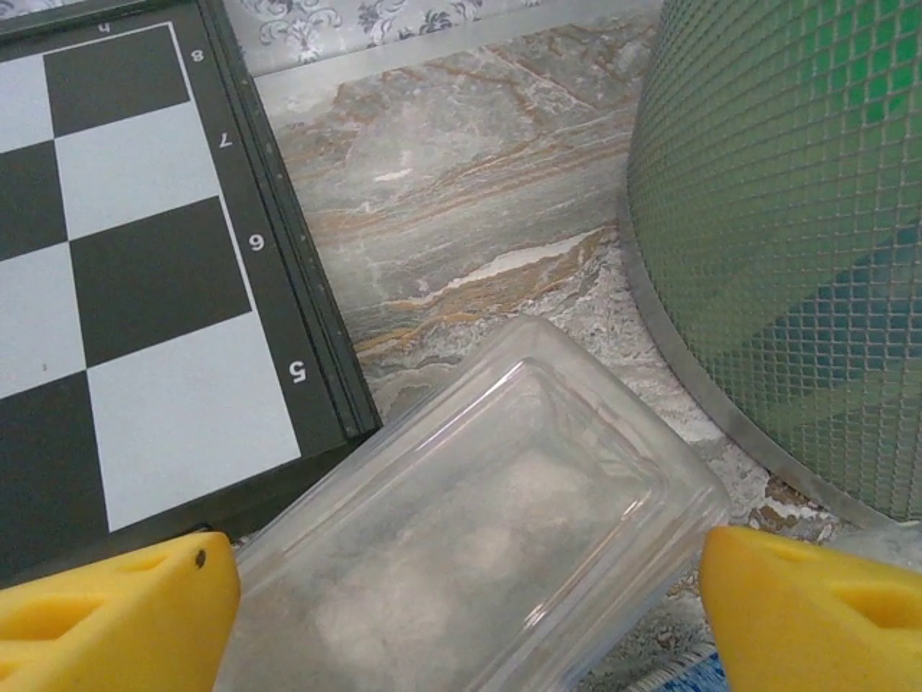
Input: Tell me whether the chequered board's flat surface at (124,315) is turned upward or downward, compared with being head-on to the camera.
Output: Upward.
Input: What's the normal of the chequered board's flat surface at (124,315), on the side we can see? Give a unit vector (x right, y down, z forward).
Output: [0.00, -0.44, -0.90]
